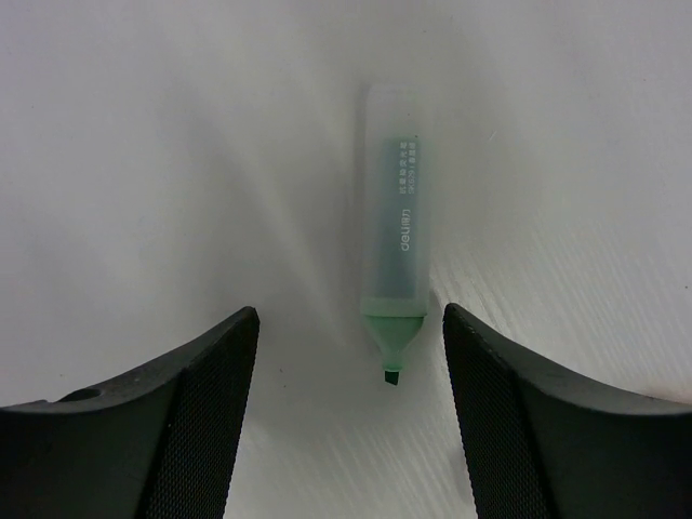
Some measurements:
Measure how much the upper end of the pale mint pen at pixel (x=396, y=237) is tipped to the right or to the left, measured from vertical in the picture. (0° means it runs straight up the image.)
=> 0 degrees
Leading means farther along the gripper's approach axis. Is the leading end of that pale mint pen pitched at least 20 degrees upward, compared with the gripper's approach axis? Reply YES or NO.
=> YES
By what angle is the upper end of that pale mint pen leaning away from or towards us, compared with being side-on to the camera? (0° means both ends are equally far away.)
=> 4 degrees away from us
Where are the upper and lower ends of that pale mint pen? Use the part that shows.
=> (x=397, y=84) and (x=395, y=384)
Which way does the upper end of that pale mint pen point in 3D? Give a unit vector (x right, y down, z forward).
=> [0.01, -1.00, 0.01]
